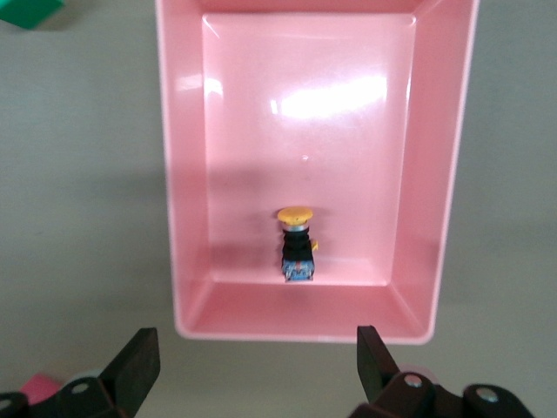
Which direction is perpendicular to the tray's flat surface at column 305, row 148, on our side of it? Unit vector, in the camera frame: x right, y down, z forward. [-0.04, 0.24, -0.97]
